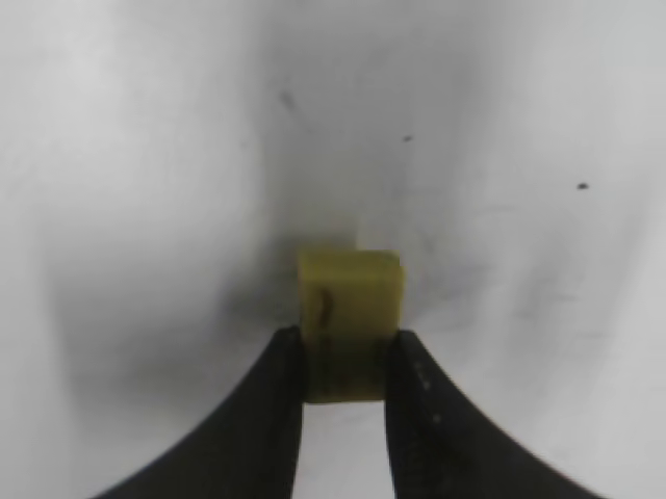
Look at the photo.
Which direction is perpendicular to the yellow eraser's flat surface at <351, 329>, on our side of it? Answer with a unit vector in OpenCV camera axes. x=0.02, y=0.49, z=-0.87
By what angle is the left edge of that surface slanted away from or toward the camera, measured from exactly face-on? 4° toward
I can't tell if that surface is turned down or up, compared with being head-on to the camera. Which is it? down
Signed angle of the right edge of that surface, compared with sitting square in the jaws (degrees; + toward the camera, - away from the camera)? -2
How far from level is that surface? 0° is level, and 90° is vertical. 7°
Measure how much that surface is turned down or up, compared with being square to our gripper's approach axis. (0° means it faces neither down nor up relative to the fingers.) 6° down
